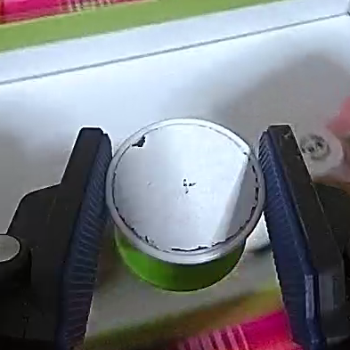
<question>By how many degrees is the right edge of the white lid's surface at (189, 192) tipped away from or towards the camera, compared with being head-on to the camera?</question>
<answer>5 degrees away from the camera</answer>
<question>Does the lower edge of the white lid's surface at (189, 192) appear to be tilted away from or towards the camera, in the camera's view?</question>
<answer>towards the camera</answer>
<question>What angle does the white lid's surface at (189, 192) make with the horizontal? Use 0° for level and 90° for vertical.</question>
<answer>15 degrees</answer>
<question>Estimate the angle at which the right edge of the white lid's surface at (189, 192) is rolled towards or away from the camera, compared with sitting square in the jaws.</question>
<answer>3 degrees away from the camera</answer>
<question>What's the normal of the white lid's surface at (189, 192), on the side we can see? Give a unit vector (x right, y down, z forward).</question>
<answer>x=0.06, y=-0.34, z=-0.94</answer>
